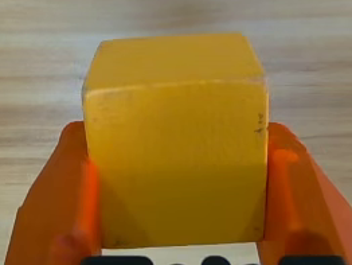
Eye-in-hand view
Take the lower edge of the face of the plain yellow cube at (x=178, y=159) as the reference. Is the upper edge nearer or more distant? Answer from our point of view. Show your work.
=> Normal (right, down, forward): (0.01, 0.43, -0.90)
Result: nearer
